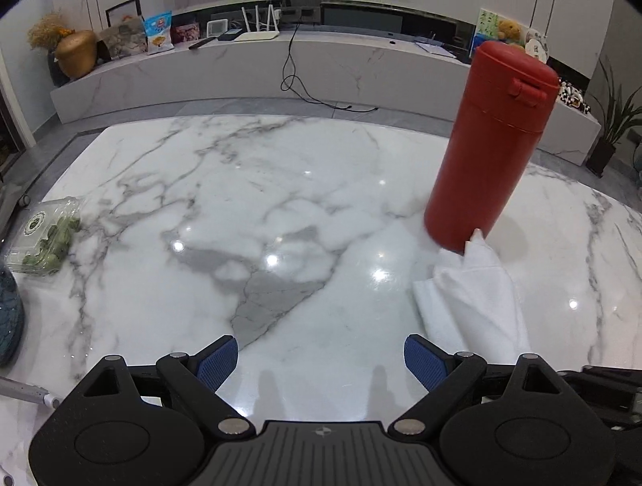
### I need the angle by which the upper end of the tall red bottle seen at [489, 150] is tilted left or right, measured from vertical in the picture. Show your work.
Ends: upper [525, 52]; lower [442, 246]
Result: Right by 23 degrees

